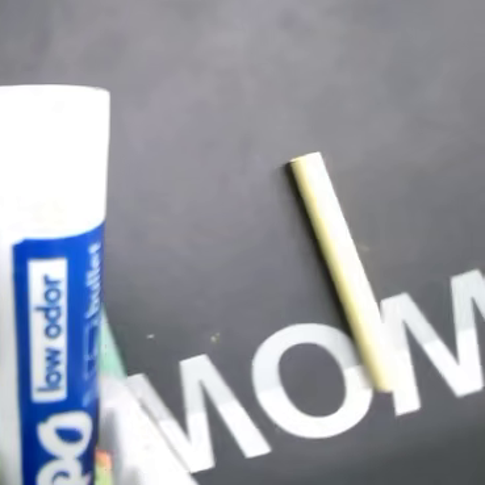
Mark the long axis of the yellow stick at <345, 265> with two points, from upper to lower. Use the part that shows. <303, 156> and <390, 390>
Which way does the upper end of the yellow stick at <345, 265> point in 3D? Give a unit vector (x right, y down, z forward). x=-0.31, y=-0.91, z=-0.26
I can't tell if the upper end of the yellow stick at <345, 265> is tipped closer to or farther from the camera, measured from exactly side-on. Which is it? Closer to the camera
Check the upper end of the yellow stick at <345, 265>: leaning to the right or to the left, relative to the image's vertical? To the left
